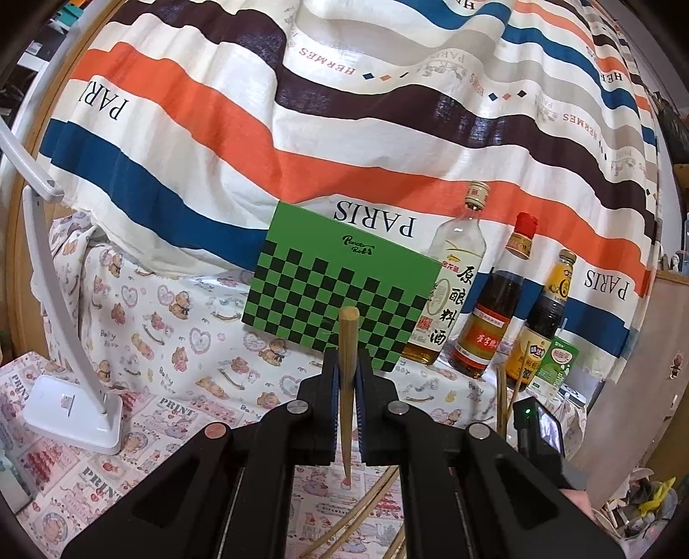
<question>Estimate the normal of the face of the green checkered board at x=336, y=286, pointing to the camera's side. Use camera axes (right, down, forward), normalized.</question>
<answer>[0.02, 0.21, -0.98]</answer>
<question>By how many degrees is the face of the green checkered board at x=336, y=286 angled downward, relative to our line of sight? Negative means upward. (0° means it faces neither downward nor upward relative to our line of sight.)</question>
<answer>14</answer>
